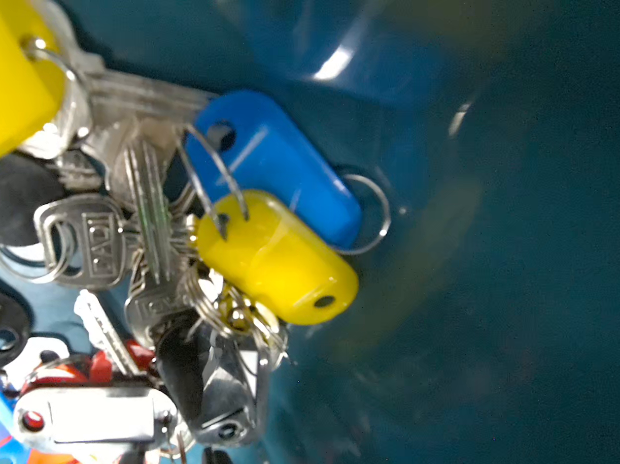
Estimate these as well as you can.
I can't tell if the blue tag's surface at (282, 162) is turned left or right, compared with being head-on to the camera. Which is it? Right
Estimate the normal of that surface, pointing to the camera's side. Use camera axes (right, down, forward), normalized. [0.44, 0.29, -0.85]
